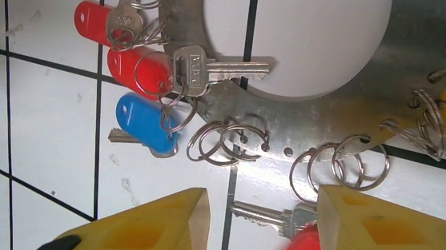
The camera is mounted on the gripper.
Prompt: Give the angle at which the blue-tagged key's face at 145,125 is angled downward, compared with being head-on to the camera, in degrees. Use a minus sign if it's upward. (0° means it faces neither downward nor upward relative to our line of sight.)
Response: 12

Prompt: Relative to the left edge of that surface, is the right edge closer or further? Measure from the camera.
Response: Closer

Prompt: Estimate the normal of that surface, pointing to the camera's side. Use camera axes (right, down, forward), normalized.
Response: (-0.55, 0.15, -0.82)

